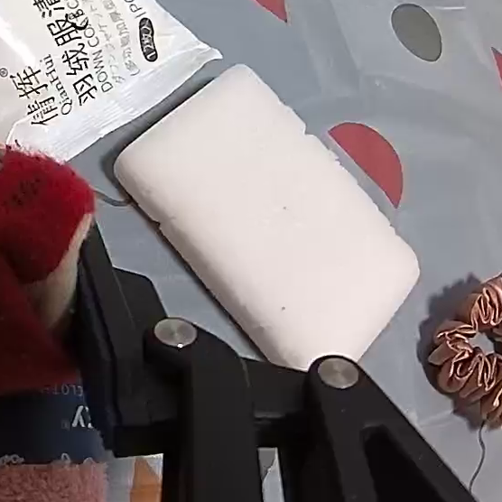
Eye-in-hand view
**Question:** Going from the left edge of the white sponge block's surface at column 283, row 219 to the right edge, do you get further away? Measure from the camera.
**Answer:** Yep.

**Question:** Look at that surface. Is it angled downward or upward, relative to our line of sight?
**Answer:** Upward.

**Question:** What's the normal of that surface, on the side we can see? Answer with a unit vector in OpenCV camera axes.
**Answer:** [0.34, -0.21, -0.92]

